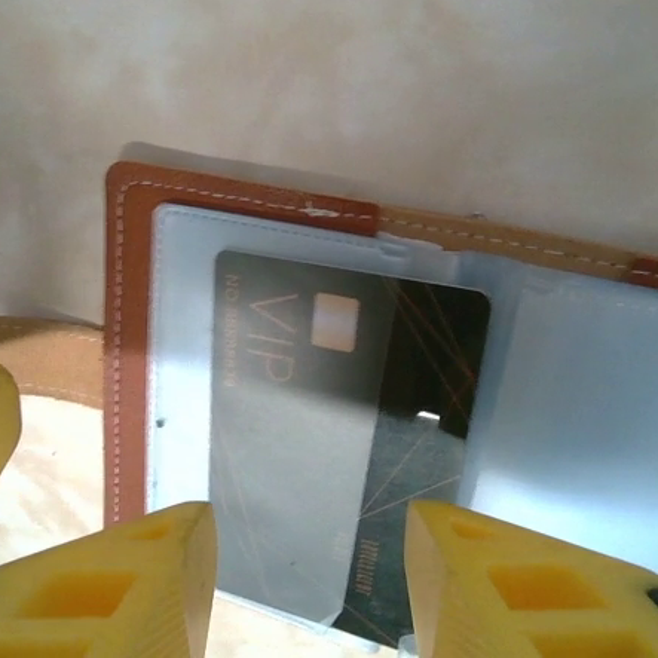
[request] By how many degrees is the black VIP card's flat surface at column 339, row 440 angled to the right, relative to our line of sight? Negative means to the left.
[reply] -15
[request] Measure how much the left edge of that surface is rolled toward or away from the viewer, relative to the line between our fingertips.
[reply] 16° away
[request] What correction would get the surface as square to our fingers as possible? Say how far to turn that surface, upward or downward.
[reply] Turn it 8° down
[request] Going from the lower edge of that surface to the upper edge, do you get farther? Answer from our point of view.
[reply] No
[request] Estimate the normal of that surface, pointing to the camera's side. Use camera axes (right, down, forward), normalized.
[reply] x=-0.24, y=0.32, z=-0.92
